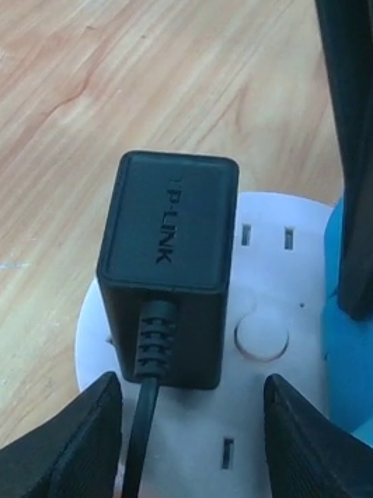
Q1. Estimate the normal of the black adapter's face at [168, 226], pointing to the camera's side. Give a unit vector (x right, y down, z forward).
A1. [-0.05, -0.49, -0.87]

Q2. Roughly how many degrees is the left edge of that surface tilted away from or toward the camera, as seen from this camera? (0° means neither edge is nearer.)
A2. 5 degrees away from the camera

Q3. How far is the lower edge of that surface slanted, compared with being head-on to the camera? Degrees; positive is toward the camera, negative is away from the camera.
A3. 32

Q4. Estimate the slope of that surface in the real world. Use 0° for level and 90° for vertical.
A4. 6 degrees

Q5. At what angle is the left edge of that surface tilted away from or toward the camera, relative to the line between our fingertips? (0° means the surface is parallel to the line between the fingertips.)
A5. 2 degrees away from the camera

